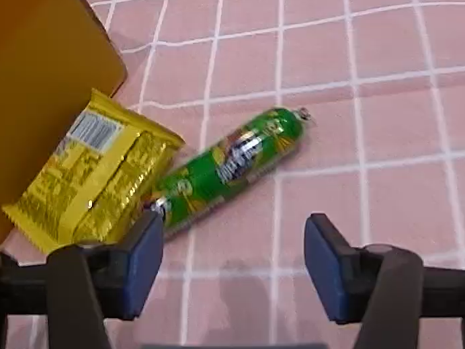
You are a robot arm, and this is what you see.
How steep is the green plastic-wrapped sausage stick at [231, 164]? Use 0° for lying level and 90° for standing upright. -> 1°
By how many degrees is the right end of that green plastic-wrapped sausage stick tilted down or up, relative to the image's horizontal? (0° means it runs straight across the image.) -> up by 35°
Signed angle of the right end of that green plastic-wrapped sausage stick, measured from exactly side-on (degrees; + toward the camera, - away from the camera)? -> -3
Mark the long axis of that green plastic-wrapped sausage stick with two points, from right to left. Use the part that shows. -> [306, 111] and [155, 216]
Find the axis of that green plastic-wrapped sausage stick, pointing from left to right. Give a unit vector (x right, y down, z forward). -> (0.82, -0.57, 0.04)
